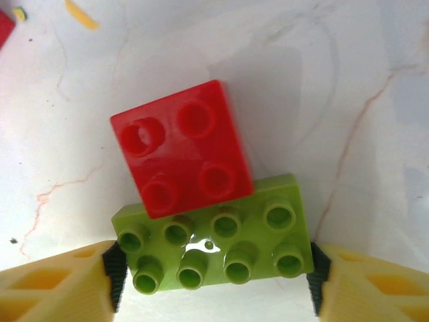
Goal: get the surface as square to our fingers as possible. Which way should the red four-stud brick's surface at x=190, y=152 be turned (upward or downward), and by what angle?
Turn it 10 degrees down.
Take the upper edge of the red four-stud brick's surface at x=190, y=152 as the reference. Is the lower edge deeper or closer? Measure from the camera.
Deeper.
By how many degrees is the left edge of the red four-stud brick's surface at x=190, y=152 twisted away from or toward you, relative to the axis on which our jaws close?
7 degrees away.
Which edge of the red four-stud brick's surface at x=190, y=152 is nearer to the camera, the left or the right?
Right.
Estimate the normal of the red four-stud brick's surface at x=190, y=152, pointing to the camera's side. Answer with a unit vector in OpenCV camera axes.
(-0.13, 0.28, -0.95)
